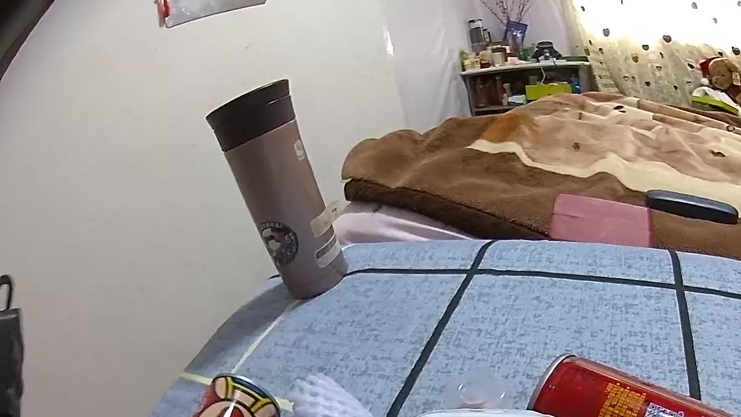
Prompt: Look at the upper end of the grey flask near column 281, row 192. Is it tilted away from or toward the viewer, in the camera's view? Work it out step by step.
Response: Ends: upper column 246, row 93; lower column 324, row 292
Axis, lower to upper (right, down, forward): (-0.30, -0.90, -0.30)
Result: toward

